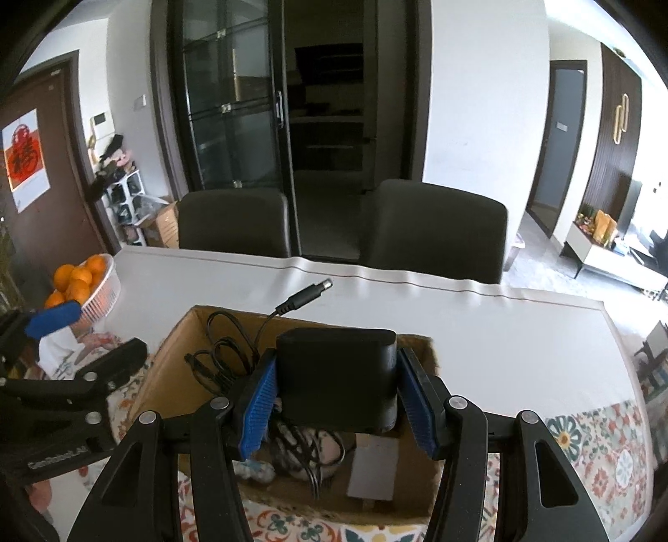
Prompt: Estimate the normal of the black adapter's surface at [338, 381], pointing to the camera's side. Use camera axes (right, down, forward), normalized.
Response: [-0.19, -0.04, -0.98]

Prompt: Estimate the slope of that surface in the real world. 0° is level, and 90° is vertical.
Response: 48 degrees

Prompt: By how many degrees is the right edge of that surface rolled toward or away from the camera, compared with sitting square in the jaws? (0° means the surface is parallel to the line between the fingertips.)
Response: 10 degrees toward

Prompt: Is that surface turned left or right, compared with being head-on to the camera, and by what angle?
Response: 11 degrees left

